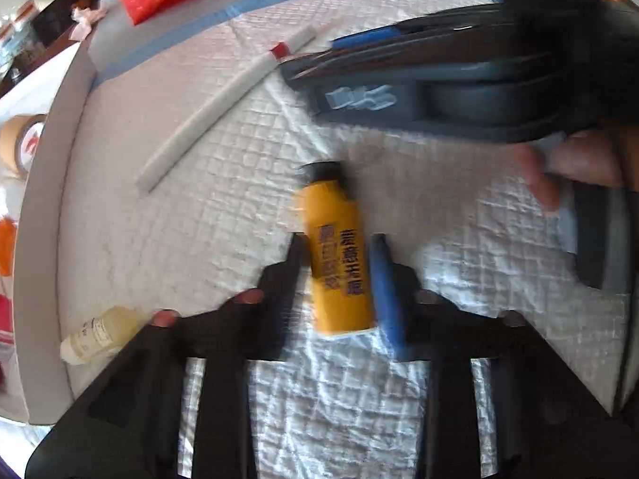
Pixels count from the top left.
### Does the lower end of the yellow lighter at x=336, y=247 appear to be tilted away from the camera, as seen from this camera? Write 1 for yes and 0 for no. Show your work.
Ends: lower x=348, y=333; upper x=325, y=160
Axis, upper to lower (right, down, forward): (0.10, 0.96, -0.27)
Result: 0

